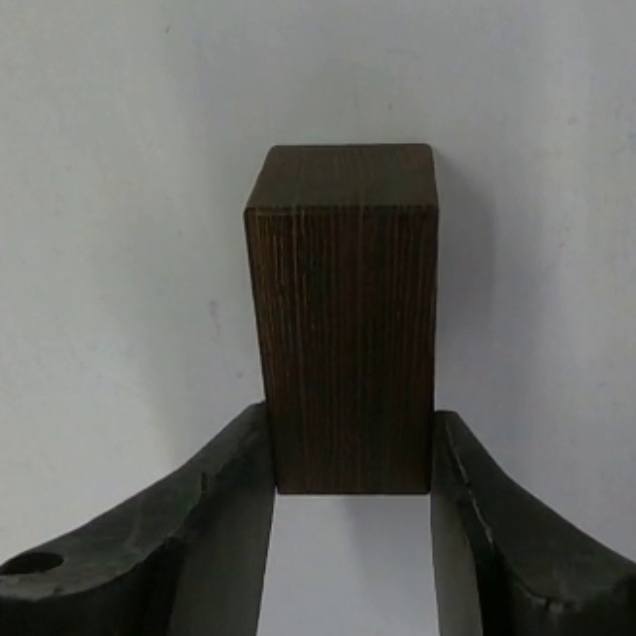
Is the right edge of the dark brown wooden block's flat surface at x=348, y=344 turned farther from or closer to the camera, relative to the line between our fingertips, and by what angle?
0°.
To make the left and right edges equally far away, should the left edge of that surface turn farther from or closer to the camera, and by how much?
Turn it 3° closer to the camera.
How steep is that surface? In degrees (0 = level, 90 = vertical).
1°.
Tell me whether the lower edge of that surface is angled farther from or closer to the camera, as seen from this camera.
Farther.
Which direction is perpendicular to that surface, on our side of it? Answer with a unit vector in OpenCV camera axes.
[-0.08, 0.53, -0.85]
